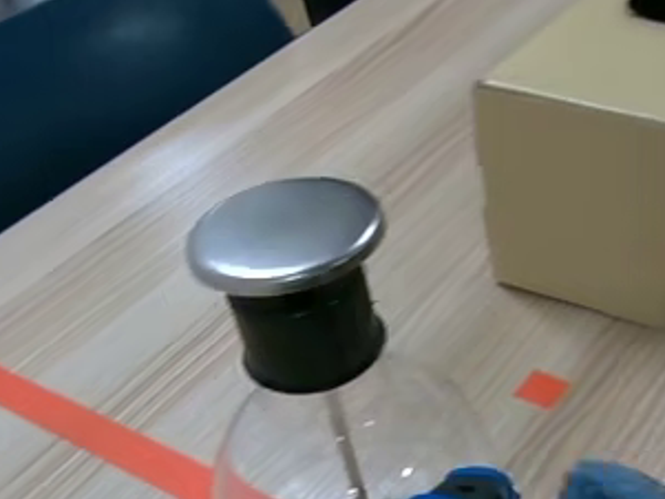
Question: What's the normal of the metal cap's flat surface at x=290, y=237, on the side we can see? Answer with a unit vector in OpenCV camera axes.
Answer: (-0.18, -0.82, -0.54)

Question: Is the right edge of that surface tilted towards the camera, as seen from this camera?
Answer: yes

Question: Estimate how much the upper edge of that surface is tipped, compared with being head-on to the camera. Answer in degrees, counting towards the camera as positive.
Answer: -58

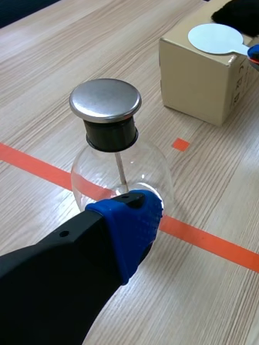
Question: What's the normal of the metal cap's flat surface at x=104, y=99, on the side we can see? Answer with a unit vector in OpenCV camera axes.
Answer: (-0.10, -0.62, -0.77)

